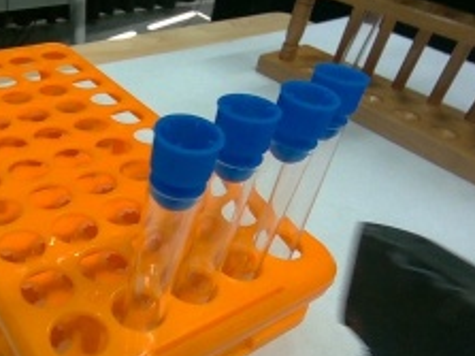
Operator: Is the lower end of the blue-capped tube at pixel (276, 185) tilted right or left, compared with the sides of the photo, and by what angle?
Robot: 22° left
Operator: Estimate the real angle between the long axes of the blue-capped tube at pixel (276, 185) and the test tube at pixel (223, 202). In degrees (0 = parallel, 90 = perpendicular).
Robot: 1°
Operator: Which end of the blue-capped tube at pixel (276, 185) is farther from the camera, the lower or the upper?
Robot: lower
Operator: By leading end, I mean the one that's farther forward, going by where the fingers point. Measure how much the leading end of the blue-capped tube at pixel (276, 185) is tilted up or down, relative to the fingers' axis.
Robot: 62° down
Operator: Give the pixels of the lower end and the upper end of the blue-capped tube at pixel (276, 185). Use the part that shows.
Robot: (238, 279) and (317, 84)
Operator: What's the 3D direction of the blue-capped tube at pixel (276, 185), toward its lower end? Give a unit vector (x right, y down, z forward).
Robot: (-0.23, 0.77, 0.59)
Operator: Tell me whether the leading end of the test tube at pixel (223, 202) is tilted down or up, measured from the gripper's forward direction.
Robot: down
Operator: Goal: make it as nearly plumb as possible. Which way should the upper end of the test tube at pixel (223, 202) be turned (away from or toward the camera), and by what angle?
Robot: turn it 4° away from the camera
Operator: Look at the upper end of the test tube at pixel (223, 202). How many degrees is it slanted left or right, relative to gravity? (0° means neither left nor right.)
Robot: 2° right
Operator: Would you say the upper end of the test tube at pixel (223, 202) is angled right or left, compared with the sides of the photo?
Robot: right
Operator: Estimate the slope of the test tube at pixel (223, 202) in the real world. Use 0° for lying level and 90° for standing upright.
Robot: 86°
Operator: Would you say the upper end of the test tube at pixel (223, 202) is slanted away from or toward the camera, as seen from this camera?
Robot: toward
